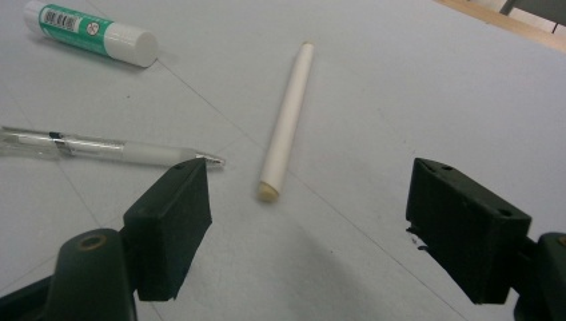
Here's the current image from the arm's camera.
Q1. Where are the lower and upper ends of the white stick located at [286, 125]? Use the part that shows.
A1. [265, 202] and [308, 42]

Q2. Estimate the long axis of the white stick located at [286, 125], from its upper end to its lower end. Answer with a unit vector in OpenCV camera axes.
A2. [-0.19, 0.75, -0.63]

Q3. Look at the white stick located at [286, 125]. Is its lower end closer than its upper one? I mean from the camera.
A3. Yes.

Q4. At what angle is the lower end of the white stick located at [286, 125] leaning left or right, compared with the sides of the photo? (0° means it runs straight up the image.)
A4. Left by 15 degrees.

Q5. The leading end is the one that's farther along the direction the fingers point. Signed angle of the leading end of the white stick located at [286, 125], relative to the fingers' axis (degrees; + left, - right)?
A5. -13

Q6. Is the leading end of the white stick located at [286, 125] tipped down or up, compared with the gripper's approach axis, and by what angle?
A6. Up by 32 degrees.

